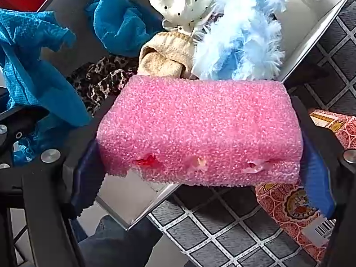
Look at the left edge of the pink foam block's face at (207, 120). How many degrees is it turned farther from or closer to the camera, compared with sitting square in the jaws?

0 degrees.

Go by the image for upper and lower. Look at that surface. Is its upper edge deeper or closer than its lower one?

Deeper.

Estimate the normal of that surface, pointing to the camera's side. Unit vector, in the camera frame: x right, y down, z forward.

x=-0.04, y=-0.71, z=-0.71

